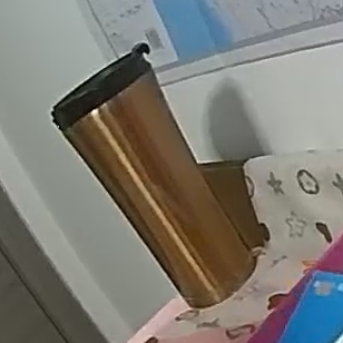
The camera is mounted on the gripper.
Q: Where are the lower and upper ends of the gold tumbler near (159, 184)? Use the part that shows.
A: (229, 295) and (94, 71)
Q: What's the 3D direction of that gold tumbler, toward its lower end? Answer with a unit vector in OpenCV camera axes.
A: (0.51, 0.82, 0.27)
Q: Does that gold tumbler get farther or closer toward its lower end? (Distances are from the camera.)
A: Farther.
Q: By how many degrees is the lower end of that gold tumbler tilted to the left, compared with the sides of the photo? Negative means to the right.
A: -31
